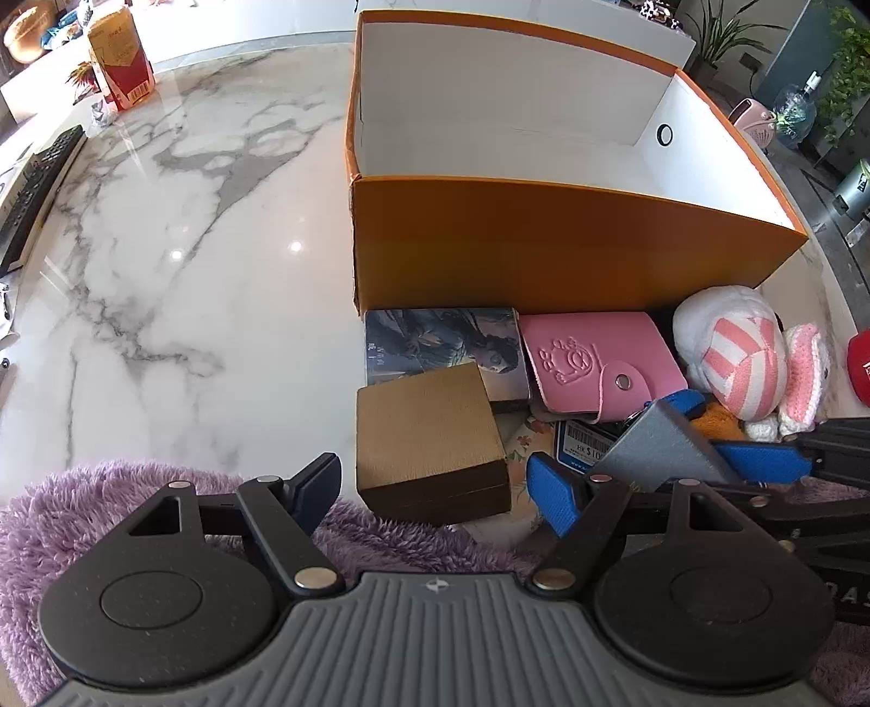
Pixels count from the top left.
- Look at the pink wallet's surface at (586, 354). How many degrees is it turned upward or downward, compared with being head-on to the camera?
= Upward by 39°
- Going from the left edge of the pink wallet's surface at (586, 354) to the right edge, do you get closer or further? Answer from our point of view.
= Further
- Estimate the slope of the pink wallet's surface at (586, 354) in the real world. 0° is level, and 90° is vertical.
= 12°
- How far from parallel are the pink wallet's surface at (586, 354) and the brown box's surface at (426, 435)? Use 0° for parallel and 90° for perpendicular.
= 20°
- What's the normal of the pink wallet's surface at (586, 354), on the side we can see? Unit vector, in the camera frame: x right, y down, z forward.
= x=0.10, y=-0.58, z=-0.81
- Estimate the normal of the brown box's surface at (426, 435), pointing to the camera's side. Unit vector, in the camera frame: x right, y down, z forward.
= x=-0.18, y=-0.73, z=-0.66
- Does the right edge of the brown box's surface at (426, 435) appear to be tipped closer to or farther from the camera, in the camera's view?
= Closer to the camera
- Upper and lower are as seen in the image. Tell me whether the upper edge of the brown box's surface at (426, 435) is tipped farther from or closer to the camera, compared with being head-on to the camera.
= Farther from the camera
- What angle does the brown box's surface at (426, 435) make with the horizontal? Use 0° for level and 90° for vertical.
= 29°
